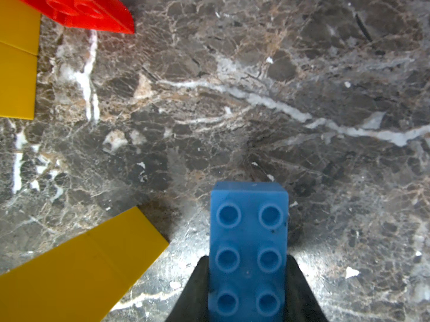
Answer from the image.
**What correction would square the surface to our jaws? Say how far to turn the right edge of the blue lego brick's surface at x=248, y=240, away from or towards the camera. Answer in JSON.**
{"turn": "towards", "degrees": 1}

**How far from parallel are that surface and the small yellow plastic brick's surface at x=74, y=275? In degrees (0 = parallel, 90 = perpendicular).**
85 degrees.

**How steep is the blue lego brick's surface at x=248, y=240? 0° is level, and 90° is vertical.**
5 degrees.

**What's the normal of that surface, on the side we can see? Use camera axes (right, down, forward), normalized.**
(-0.14, 0.07, -0.99)

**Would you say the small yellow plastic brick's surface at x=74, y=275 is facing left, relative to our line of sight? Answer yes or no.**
No.

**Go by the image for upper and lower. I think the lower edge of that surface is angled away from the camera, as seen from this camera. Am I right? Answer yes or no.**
No.

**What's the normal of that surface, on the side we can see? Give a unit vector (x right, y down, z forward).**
(0.69, -0.69, -0.23)

